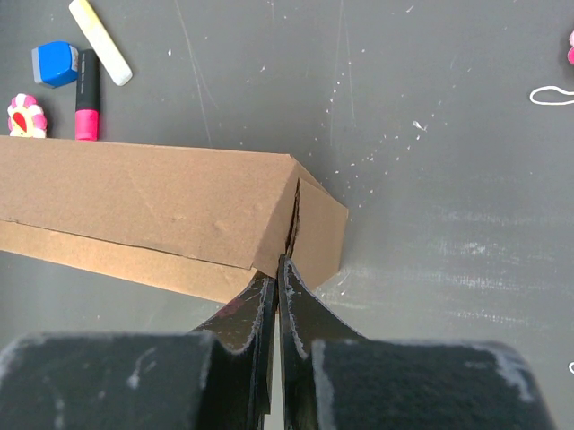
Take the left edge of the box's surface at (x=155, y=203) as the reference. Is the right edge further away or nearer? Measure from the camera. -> nearer
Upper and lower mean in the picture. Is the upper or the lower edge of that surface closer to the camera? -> lower
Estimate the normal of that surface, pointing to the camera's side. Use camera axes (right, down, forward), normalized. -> (-0.23, -0.49, -0.84)
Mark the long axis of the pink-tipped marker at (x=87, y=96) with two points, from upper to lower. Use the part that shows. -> (x=90, y=49) and (x=85, y=140)
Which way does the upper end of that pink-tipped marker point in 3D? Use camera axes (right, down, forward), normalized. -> (0.00, -1.00, 0.09)
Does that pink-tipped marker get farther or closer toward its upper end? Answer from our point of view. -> farther
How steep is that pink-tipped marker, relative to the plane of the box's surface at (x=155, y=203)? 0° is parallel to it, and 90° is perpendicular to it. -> 24°
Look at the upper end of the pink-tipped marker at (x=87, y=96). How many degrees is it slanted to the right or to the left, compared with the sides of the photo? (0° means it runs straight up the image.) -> right by 3°
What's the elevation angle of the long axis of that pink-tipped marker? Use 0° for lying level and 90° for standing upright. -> 3°
